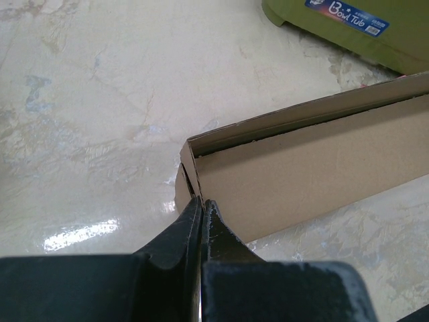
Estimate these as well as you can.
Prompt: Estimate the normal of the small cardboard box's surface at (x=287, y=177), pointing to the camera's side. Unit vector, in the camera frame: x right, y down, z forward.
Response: (0.03, -0.30, -0.95)

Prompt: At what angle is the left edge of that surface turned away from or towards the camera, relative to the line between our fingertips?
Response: 2 degrees towards the camera

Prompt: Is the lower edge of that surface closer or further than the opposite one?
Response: Closer

